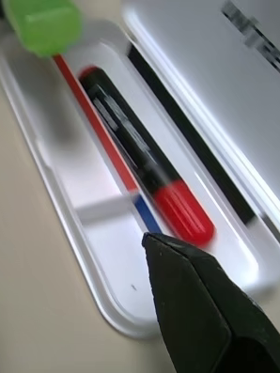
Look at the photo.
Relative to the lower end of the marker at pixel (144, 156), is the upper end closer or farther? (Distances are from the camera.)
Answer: Farther
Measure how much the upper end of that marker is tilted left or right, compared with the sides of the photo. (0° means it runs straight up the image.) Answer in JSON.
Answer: {"direction": "left", "degrees": 34}
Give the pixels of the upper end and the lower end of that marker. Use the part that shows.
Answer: (85, 68) and (203, 246)
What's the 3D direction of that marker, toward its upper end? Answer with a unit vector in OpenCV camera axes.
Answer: (-0.48, -0.80, 0.37)
